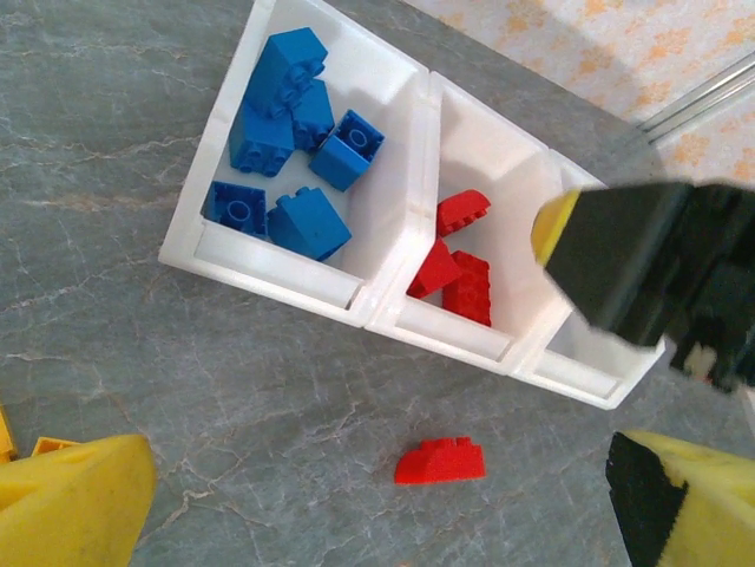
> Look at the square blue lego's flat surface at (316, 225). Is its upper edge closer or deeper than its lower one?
Deeper
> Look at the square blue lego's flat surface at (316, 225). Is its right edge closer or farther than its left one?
Farther
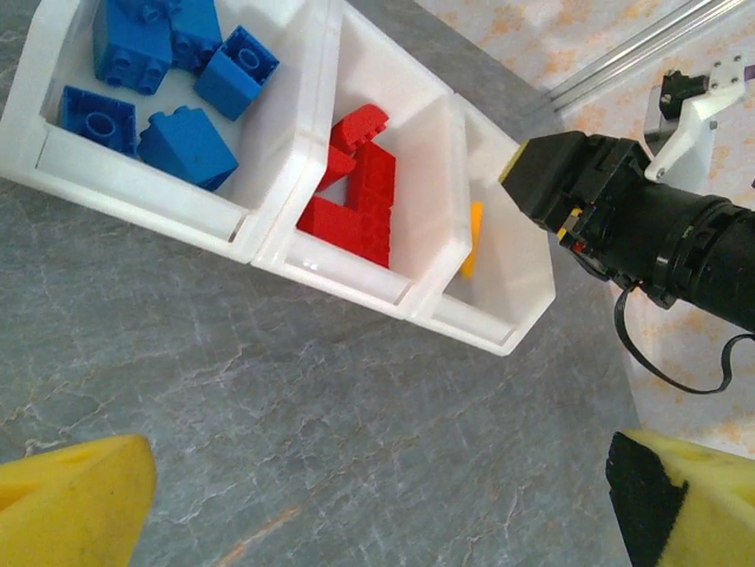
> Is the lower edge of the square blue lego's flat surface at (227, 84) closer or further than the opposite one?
Further
